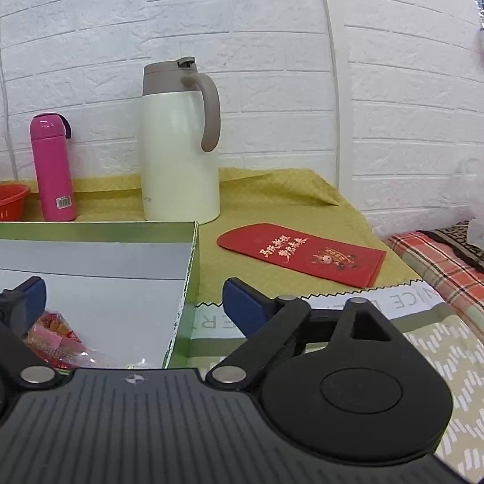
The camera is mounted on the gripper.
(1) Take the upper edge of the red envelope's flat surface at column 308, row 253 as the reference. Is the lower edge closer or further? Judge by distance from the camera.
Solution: closer
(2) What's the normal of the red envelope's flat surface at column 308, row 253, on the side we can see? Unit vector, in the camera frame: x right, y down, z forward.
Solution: (-0.01, -0.91, -0.42)
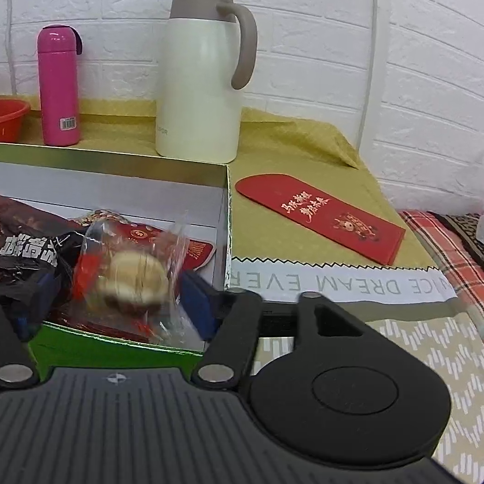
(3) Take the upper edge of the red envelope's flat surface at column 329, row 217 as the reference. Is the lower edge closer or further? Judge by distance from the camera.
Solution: closer
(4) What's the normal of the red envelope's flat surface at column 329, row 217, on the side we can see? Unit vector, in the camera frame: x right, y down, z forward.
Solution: (0.16, -0.82, -0.56)
